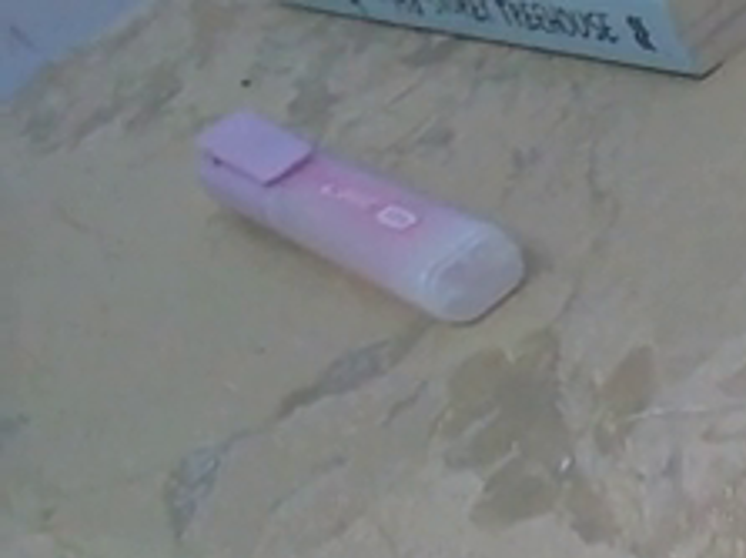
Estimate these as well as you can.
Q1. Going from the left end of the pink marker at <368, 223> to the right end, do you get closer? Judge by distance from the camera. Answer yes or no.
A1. Yes.

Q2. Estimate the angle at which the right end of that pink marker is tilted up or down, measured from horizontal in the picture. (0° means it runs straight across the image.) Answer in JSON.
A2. {"direction": "down", "degrees": 26}

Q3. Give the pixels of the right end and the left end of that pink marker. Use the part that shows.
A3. <515, 294> and <199, 140>

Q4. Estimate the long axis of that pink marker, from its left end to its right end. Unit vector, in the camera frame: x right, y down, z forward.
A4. x=0.46, y=0.22, z=-0.86

